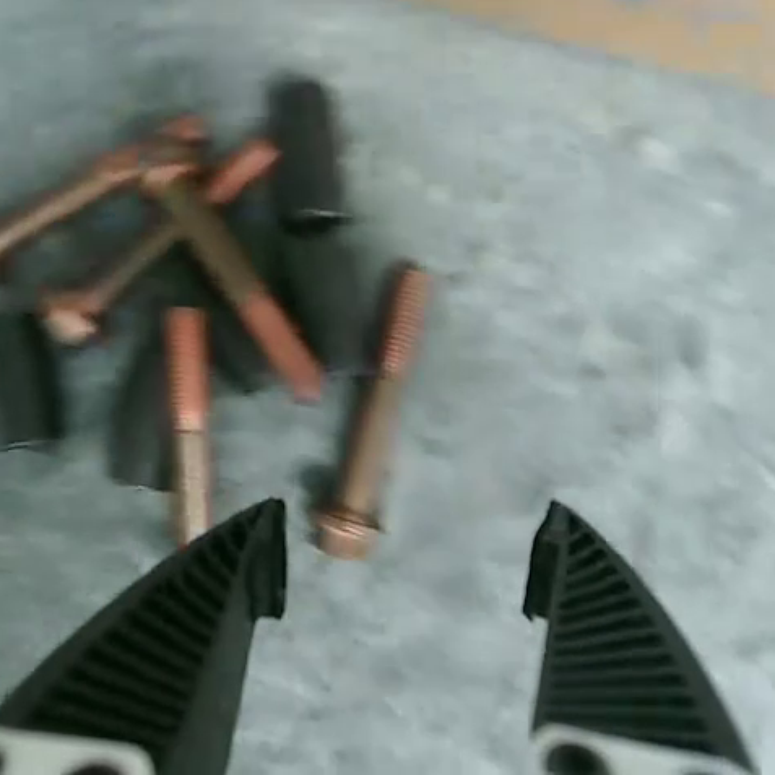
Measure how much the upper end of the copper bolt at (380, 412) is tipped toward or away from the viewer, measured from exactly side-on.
4° away from the viewer
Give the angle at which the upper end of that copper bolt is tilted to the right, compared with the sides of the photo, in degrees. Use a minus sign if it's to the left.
15
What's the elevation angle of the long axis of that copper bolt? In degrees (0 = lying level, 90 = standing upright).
4°
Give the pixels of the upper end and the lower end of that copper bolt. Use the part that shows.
(419, 268) and (341, 558)
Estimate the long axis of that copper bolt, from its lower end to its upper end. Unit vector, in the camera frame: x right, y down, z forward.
(0.26, -0.96, 0.09)
